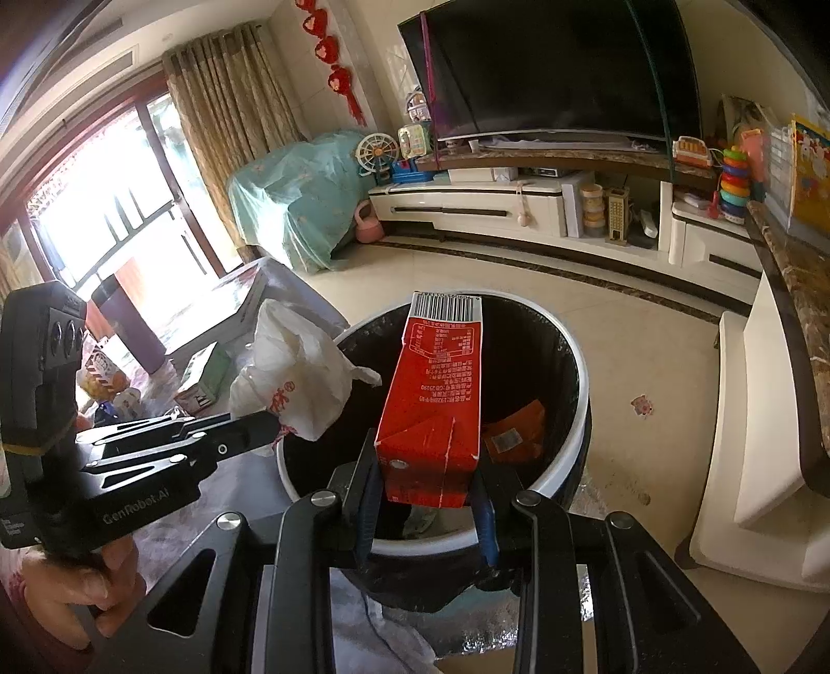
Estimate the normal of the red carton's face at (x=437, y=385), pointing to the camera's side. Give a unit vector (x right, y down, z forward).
[-0.03, -0.75, -0.67]
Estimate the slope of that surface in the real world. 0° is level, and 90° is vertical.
16 degrees
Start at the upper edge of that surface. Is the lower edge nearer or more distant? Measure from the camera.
Nearer
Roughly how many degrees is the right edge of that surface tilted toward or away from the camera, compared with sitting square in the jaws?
1 degree toward
